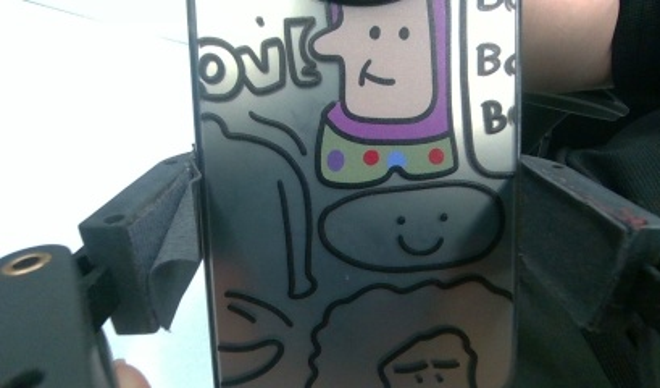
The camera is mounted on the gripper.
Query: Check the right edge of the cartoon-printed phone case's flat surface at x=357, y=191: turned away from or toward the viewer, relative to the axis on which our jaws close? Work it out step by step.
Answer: Normal (right, down, forward): x=0.12, y=0.10, z=-0.99
Line between the fingertips: x=1.00, y=0.00, z=-0.03
Result: away from the viewer
